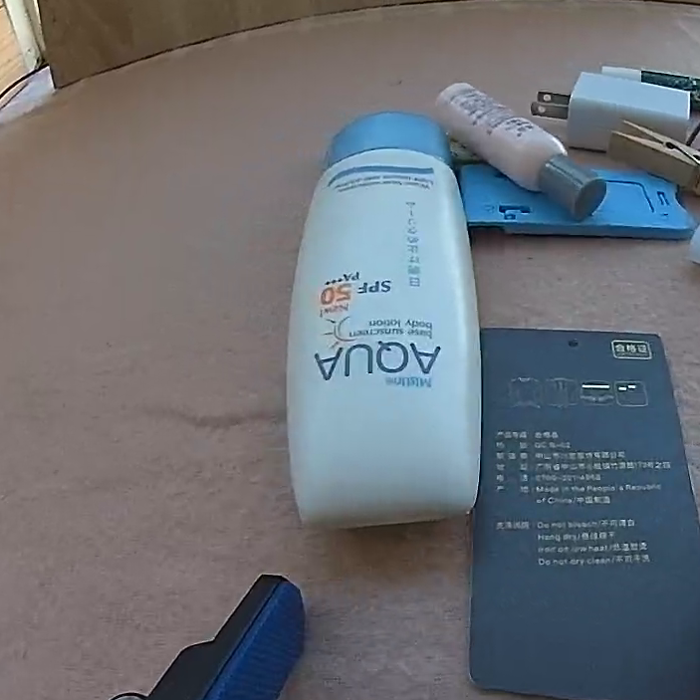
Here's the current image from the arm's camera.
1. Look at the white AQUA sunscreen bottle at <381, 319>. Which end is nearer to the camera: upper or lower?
Lower.
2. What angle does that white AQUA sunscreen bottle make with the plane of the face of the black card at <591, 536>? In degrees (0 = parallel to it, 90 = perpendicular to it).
6°.
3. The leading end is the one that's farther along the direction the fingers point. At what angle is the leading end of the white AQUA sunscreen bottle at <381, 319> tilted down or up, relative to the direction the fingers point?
44° up.
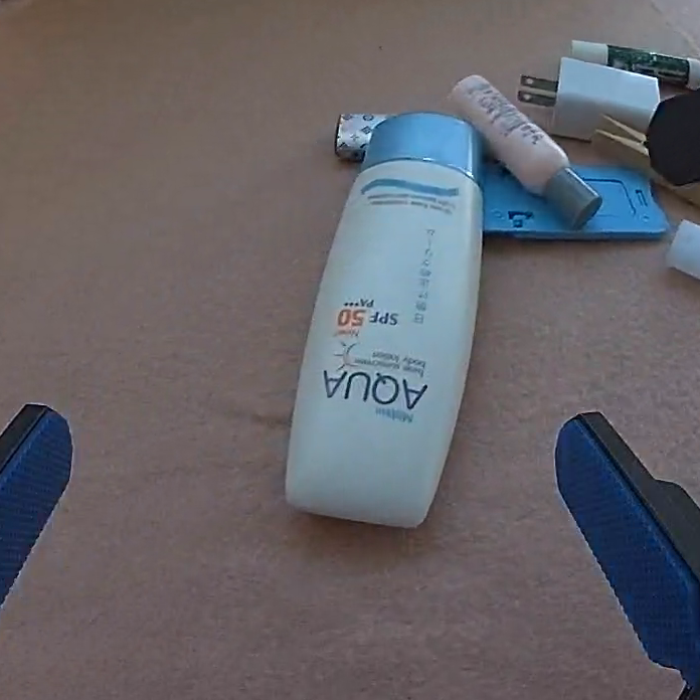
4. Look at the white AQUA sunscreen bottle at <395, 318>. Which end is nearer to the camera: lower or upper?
Lower.
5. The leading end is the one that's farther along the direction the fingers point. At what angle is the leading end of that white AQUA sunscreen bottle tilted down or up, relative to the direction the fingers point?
38° up.
